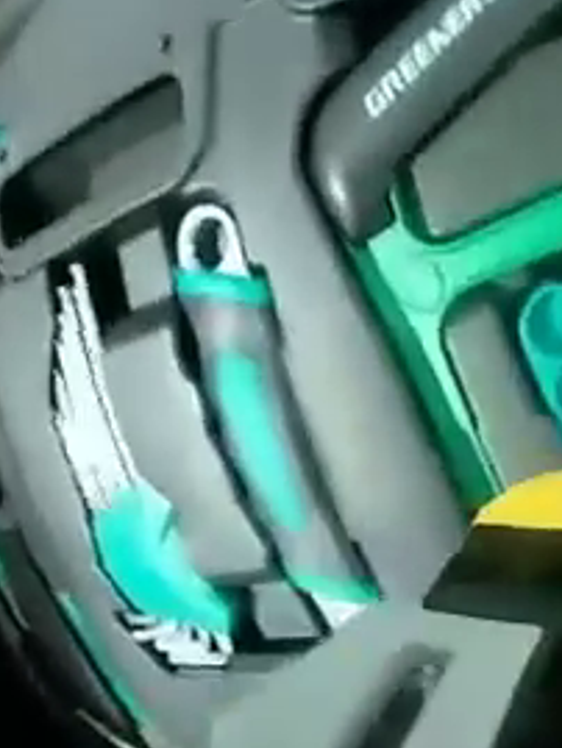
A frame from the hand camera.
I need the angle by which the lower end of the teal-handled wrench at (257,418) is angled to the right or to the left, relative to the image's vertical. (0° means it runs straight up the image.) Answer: 19° to the right
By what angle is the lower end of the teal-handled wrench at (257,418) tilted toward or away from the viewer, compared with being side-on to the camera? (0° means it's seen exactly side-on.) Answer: 5° away from the viewer
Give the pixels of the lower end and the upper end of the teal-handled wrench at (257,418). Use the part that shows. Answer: (349,621) and (204,203)
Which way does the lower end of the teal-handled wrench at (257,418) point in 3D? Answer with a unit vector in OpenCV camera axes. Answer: x=0.28, y=0.96, z=0.01
